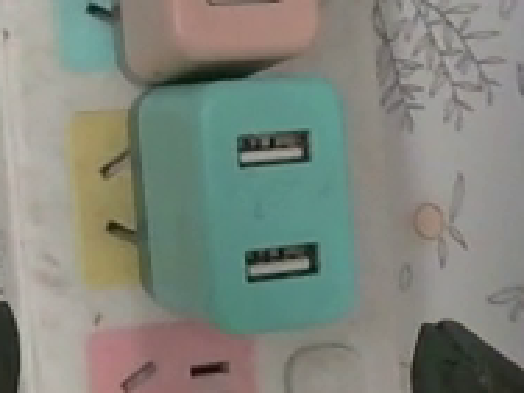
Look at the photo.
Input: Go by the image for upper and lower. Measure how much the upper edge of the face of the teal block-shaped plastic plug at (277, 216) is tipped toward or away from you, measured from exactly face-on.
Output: 4 degrees toward me.
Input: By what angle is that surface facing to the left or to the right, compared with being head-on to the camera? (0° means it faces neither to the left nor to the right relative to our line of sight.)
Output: 22 degrees to the right.
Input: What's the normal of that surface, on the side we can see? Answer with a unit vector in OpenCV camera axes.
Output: x=0.36, y=0.04, z=-0.93
